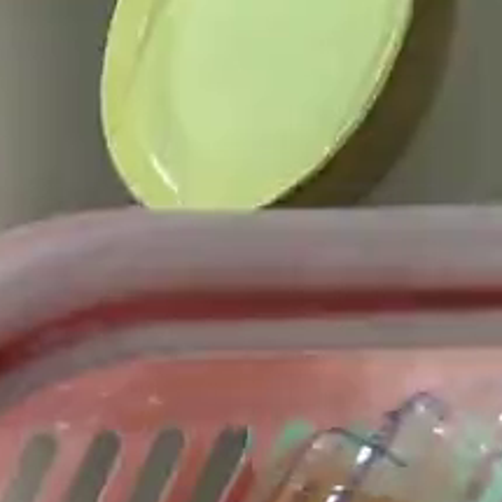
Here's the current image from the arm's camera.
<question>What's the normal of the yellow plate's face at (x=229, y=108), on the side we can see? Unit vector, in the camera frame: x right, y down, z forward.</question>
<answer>x=-0.56, y=-0.18, z=-0.81</answer>
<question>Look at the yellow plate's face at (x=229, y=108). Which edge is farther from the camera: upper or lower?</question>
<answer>The upper edge</answer>
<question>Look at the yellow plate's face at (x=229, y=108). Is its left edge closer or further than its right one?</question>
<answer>Further</answer>
